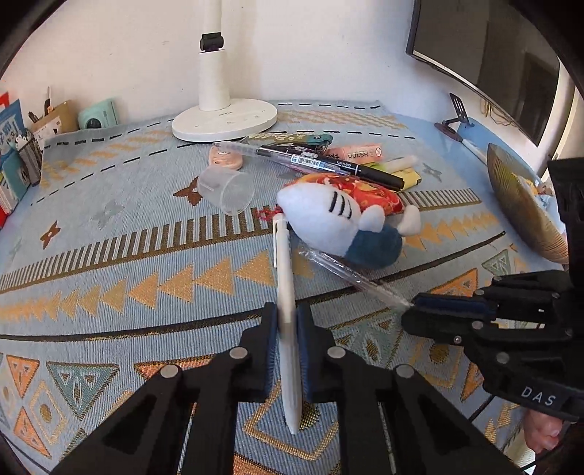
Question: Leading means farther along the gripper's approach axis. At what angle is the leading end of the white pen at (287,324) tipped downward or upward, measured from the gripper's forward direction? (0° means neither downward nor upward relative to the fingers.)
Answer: 41 deg upward

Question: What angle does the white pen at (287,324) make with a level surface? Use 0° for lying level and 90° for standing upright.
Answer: 2 deg

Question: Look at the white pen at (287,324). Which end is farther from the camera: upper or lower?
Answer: The upper end

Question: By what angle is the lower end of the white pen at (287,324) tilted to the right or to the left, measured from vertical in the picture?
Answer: 4 deg to the right

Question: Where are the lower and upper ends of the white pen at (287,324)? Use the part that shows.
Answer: (295,434) and (279,213)

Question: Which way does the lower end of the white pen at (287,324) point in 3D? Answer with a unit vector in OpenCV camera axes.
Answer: x=0.08, y=0.80, z=-0.60

